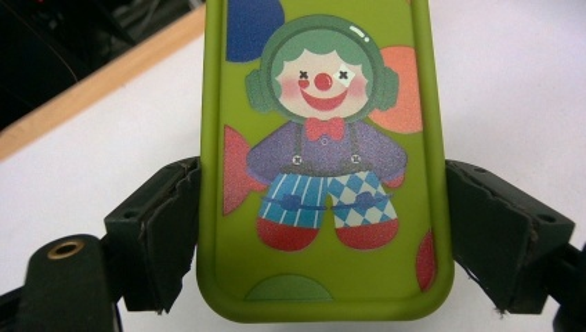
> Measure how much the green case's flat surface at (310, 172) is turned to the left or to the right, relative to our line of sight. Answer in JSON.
{"direction": "right", "degrees": 4}
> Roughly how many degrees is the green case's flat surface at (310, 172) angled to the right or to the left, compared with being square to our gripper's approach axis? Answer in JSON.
{"direction": "right", "degrees": 1}
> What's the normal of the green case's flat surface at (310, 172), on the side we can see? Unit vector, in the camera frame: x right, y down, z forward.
[0.02, -0.16, -0.99]
